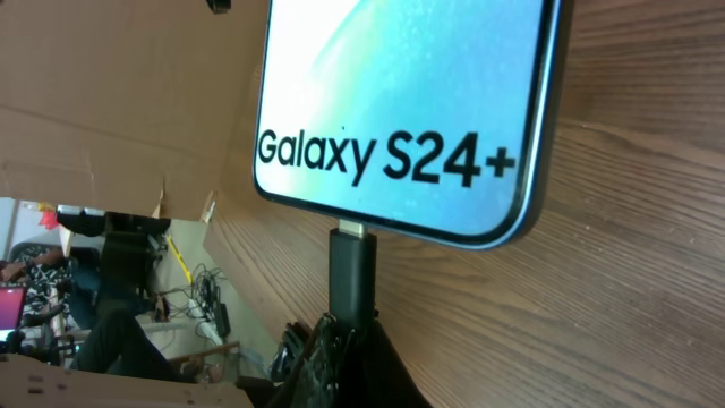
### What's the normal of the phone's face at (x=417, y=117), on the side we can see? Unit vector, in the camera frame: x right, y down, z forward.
(-0.60, -0.04, -0.80)

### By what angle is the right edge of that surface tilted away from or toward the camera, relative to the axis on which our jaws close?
37° toward

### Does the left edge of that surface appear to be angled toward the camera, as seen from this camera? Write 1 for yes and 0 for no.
0

